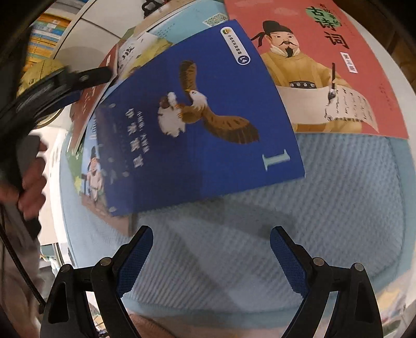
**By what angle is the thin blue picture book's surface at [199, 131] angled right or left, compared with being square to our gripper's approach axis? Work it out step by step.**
Normal (right, down, forward): (-0.38, 0.05, -0.92)
Fingers: (0.01, -0.17, 0.99)
Result: Left by 22 deg.

